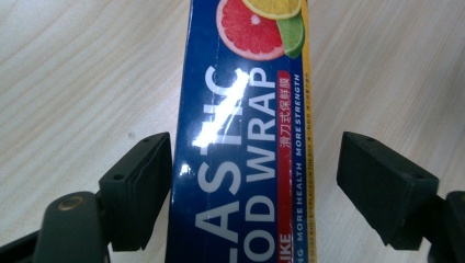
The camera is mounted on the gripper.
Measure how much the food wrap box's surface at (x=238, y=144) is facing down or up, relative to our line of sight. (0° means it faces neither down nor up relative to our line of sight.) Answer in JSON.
{"direction": "up", "degrees": 7}
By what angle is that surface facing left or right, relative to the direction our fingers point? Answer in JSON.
{"direction": "right", "degrees": 8}
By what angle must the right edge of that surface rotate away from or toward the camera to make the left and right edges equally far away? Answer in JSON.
{"turn": "toward", "degrees": 9}
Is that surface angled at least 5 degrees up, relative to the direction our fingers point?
Yep.
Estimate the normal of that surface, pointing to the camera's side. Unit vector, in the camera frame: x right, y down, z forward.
x=0.13, y=-0.18, z=-0.98
